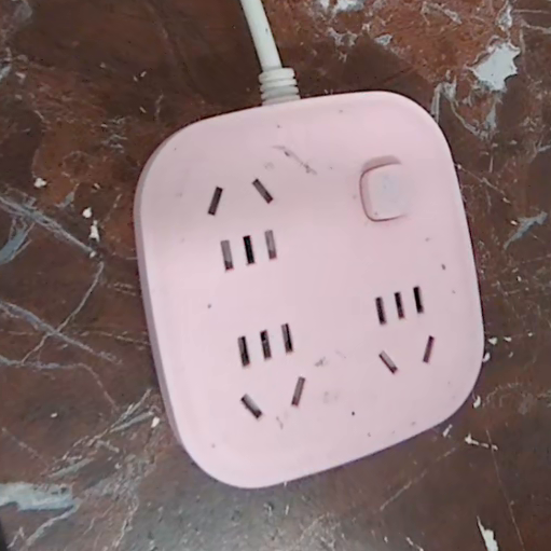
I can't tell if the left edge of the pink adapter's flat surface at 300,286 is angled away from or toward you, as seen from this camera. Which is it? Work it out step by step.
Normal (right, down, forward): (0.27, 0.06, -0.96)
Result: toward
